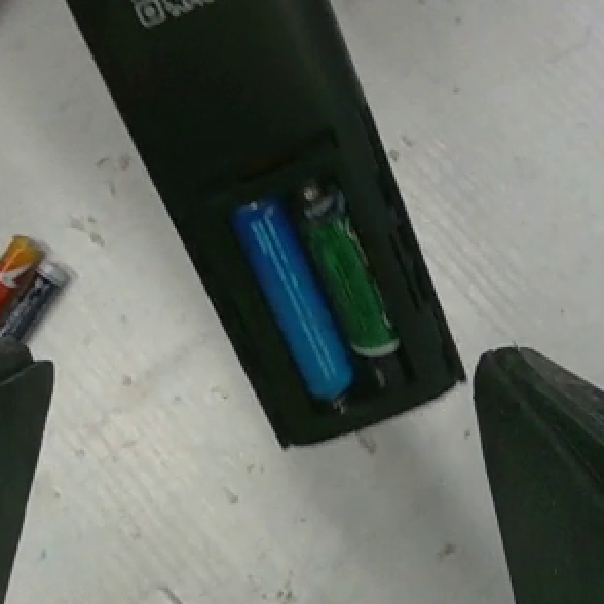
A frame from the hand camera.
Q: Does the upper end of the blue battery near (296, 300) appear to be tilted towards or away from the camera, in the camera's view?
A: towards the camera
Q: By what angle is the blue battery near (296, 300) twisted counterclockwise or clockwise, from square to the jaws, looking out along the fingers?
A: counterclockwise by 25 degrees
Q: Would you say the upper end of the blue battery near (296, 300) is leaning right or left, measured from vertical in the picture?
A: left
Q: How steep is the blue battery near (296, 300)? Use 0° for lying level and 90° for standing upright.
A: 33 degrees
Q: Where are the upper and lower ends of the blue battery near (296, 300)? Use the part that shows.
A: (251, 201) and (341, 401)
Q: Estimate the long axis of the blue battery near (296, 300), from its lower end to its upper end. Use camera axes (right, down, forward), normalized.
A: (-0.37, -0.82, -0.43)
